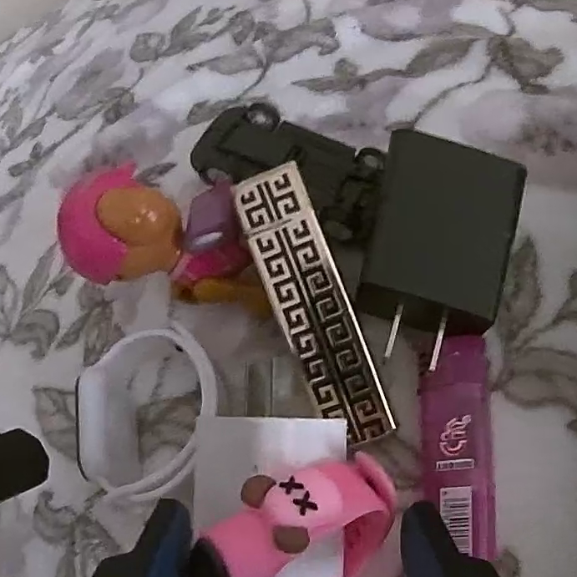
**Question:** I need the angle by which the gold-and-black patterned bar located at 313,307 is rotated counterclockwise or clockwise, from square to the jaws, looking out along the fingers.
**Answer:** Counterclockwise by 23°.

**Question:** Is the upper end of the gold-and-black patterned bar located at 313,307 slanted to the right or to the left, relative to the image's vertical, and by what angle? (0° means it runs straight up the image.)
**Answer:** To the left by 22°.

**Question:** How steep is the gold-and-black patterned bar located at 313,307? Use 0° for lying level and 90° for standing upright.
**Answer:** 28°.

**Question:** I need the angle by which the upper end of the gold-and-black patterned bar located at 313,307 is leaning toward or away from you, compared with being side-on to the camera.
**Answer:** Away from me by 2°.

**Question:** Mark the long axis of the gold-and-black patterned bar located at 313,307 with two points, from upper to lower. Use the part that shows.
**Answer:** 257,173 and 367,442

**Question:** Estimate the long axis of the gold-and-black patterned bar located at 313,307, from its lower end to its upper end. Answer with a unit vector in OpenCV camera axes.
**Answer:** x=-0.38, y=-0.92, z=0.09

